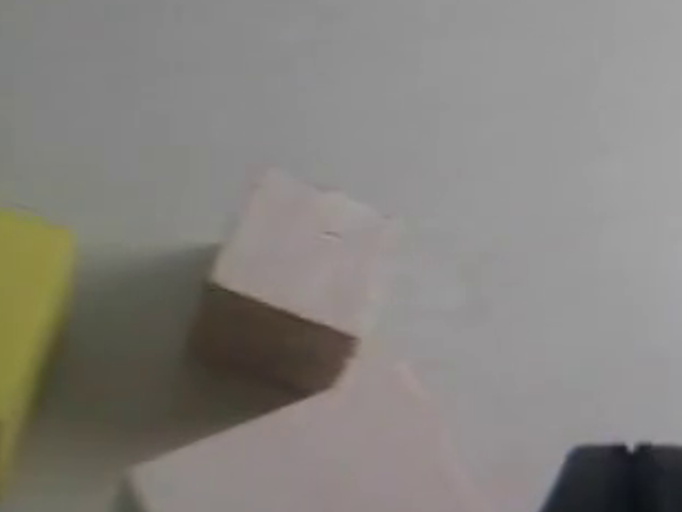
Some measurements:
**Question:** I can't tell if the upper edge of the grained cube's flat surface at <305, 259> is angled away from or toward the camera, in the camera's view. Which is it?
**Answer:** away

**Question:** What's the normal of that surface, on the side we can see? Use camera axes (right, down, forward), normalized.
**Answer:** (0.30, -0.56, -0.77)

